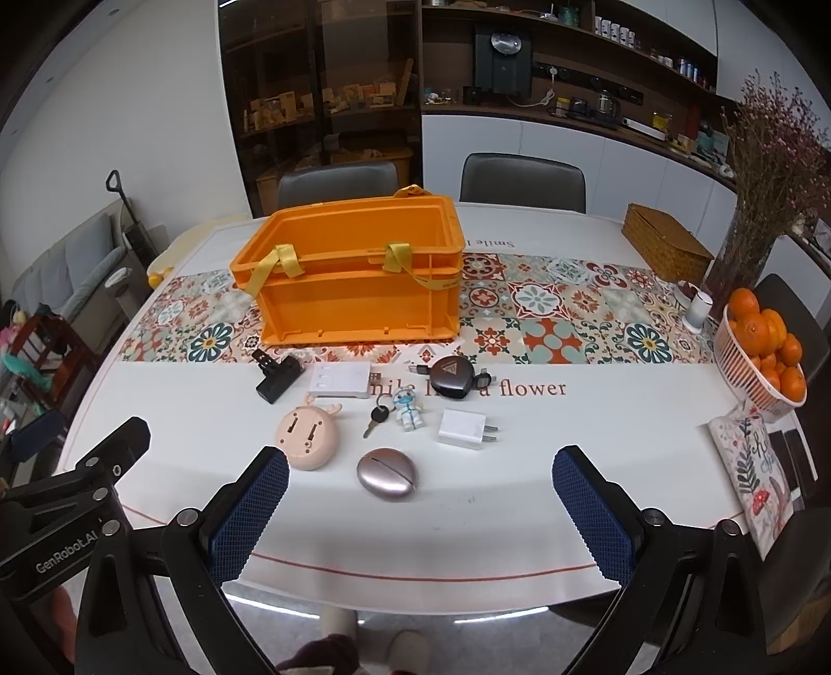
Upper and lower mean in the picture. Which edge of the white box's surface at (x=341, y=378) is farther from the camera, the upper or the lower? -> Upper
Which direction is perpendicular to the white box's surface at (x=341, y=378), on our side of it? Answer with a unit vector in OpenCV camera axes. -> [-0.05, -0.70, -0.71]
